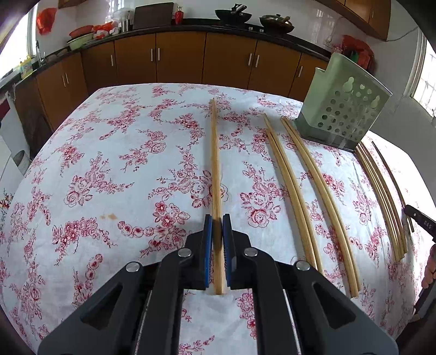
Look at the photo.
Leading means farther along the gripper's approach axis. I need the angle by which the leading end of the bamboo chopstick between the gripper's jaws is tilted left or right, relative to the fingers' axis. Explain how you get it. Ends: upper [213, 98]; lower [219, 294]
Axis, lower to upper (right, down, forward): x=-0.03, y=-0.75, z=0.66
Fingers: x=-0.01, y=-0.26, z=0.96
Result: 2° left
